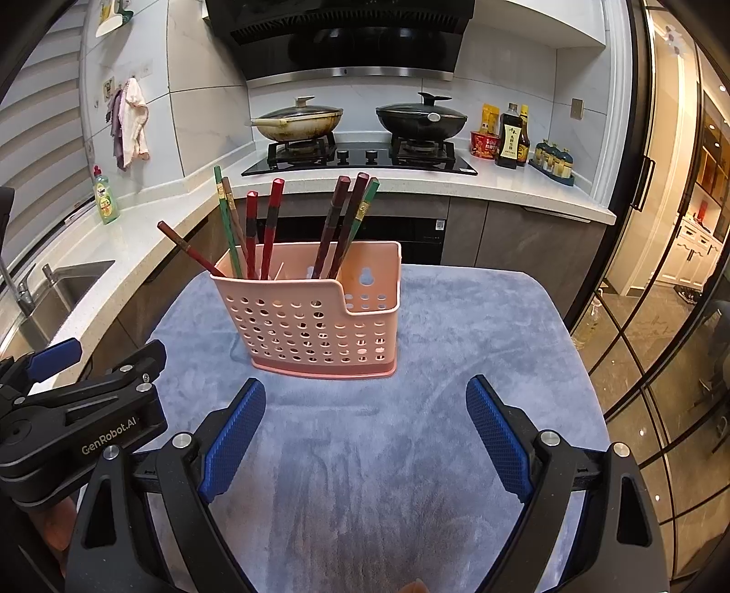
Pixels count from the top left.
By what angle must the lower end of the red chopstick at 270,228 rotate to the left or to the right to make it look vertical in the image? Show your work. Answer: Ends: lower 264,279; upper 279,178
Result: Turn it right by 8°.
